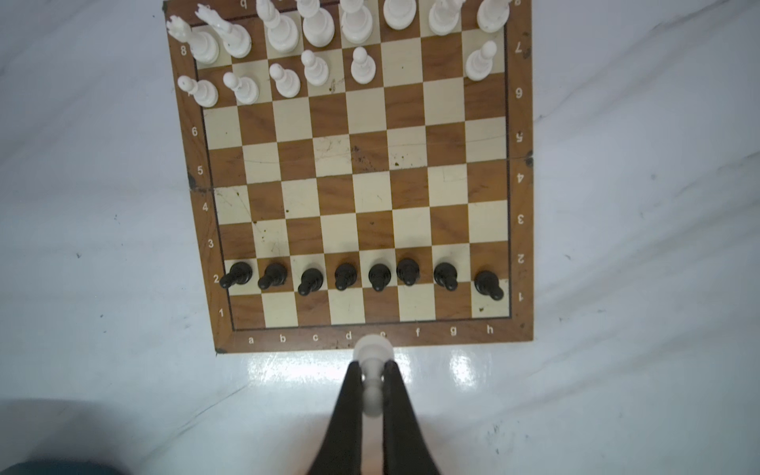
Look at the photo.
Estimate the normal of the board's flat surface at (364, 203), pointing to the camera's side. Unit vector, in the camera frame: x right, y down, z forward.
(-0.05, 0.17, -0.98)

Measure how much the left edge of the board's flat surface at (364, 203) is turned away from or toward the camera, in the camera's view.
6 degrees away

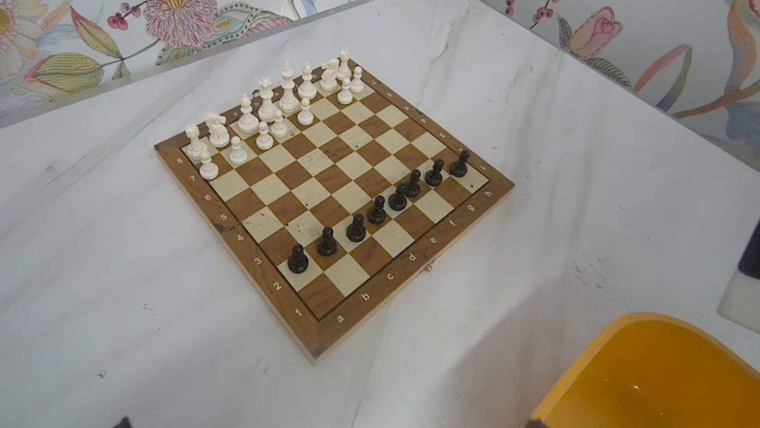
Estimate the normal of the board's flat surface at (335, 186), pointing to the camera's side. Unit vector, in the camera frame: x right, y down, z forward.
(0.15, -0.61, -0.78)

